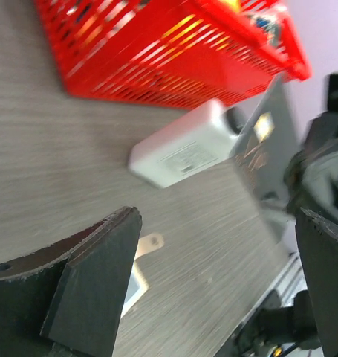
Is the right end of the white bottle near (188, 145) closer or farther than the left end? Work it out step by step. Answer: Ends: right (242, 115); left (133, 176)
Axis, left to right (right, down, forward): x=0.71, y=-0.36, z=-0.60
Result: closer
